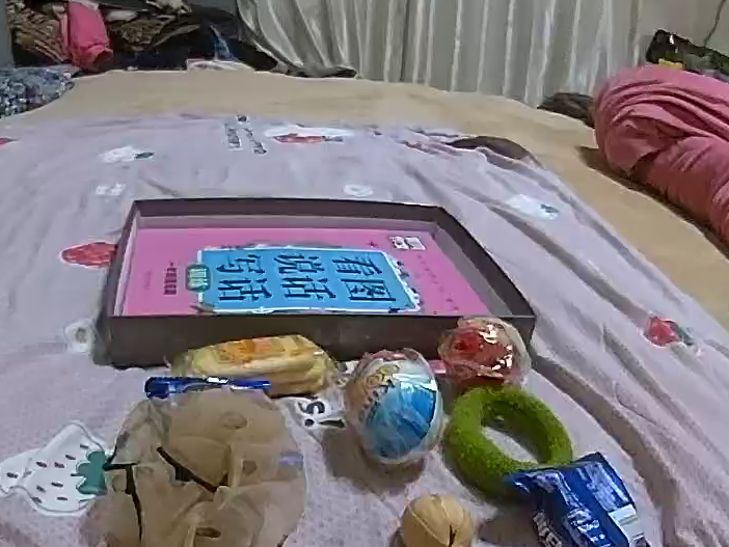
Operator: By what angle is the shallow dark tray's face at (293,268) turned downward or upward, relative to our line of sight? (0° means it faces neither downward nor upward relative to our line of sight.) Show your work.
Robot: Normal (right, down, forward): x=0.13, y=-0.89, z=-0.43
Result: upward by 64°
